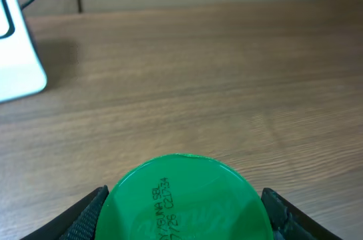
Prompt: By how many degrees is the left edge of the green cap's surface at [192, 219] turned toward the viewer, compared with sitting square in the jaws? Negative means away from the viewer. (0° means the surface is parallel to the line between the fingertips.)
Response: -1

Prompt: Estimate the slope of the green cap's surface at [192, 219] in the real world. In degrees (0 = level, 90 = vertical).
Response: 10°

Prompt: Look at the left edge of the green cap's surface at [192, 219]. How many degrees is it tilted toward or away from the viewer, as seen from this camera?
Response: 0°

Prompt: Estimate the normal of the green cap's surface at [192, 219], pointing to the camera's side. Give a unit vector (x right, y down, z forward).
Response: (-0.04, -0.48, -0.87)

